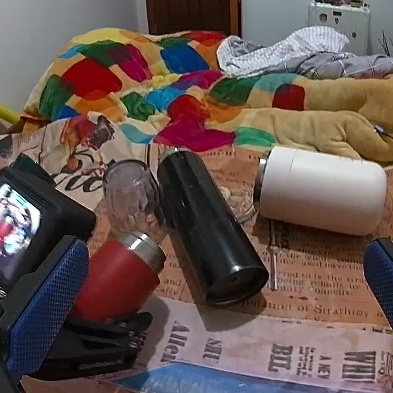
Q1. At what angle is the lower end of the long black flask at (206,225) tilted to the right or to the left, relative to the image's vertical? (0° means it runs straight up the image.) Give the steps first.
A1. Ends: lower (244,300); upper (170,149)
Result: to the right by 26 degrees

